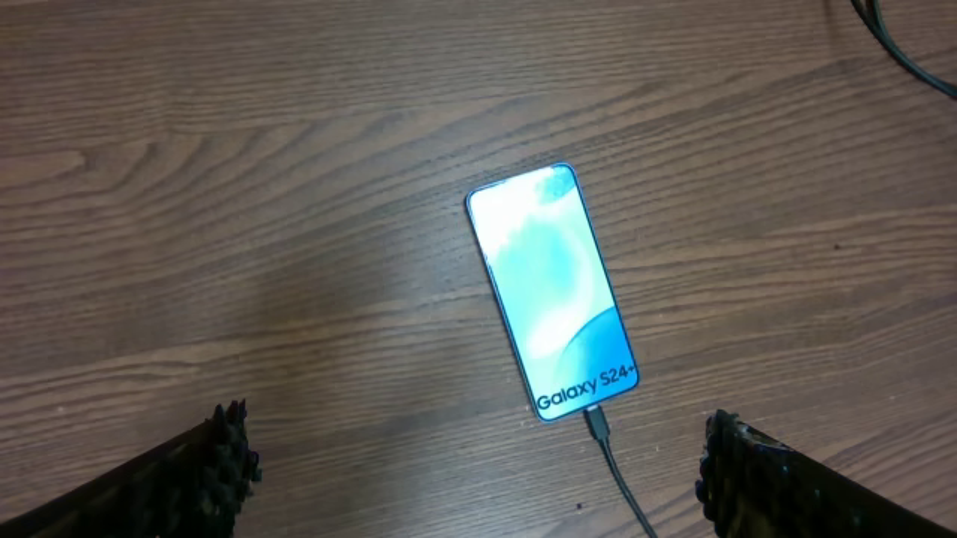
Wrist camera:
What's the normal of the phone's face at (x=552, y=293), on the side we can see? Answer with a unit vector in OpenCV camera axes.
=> x=0.14, y=-0.02, z=-0.99
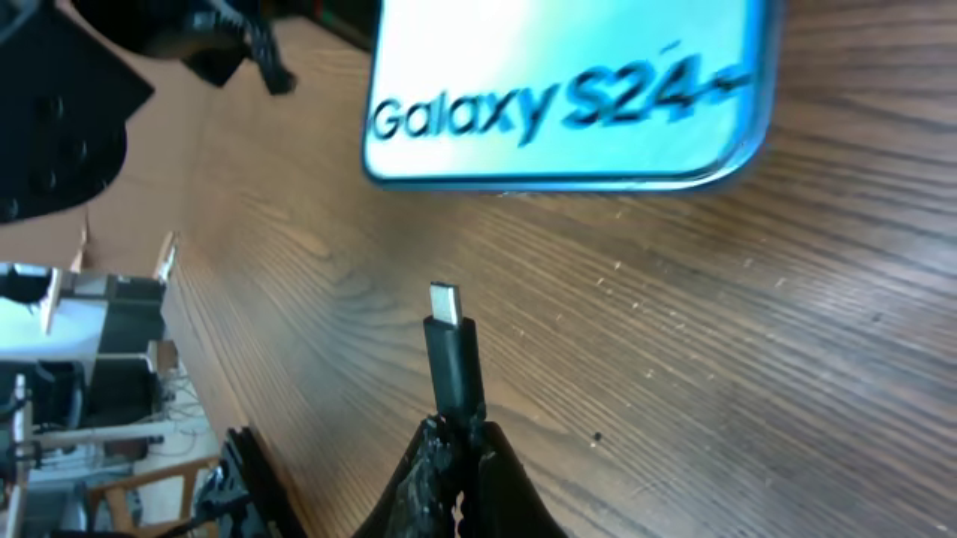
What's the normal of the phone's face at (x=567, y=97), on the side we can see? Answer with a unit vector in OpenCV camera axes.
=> x=-0.55, y=-0.07, z=-0.83
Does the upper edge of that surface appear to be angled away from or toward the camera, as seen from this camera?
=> away
